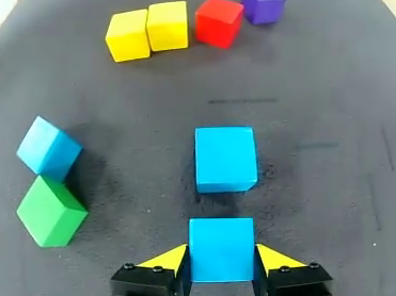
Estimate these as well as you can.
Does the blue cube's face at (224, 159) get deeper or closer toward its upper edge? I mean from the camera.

Deeper

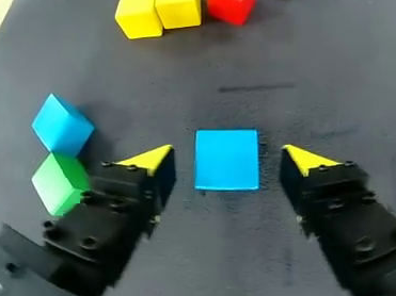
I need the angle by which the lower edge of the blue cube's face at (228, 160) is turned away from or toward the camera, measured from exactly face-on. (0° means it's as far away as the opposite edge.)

3 degrees toward the camera

